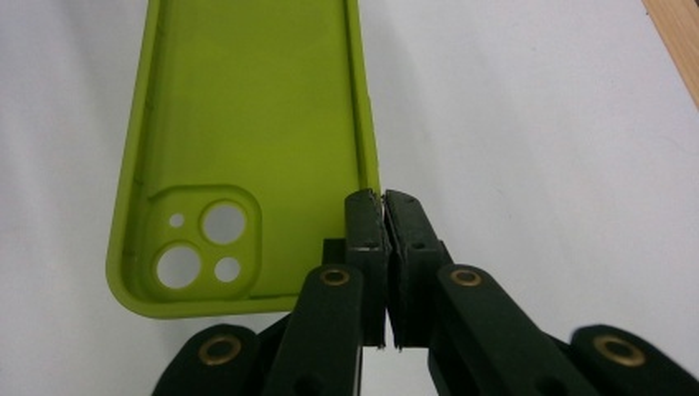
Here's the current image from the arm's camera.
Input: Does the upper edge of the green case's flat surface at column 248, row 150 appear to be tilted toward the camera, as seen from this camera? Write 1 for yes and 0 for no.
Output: 0
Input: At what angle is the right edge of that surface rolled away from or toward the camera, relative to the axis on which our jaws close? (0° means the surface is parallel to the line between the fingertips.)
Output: away from the camera by 7 degrees
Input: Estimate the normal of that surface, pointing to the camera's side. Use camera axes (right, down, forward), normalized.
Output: [0.13, -0.32, -0.94]
